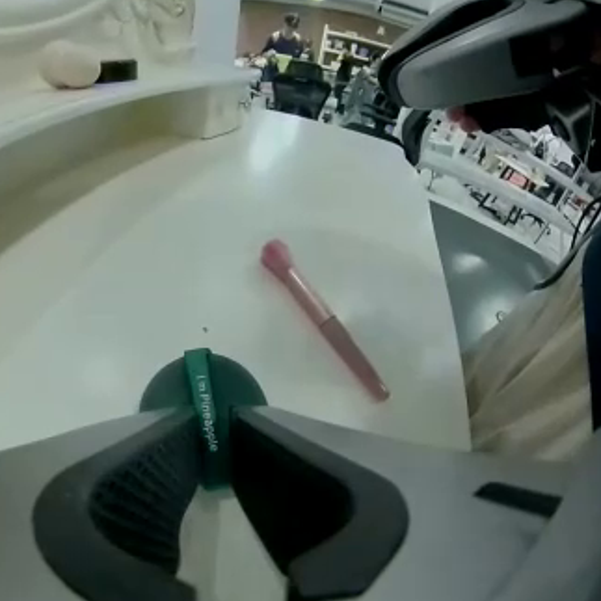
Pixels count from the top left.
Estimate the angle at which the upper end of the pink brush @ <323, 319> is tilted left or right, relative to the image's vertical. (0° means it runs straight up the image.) 38° left
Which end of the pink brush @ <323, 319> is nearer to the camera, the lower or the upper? lower
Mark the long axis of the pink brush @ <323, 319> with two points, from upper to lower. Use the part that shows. <263, 245> and <384, 400>
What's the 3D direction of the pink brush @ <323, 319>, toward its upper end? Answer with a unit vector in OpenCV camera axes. (-0.57, -0.73, 0.37)
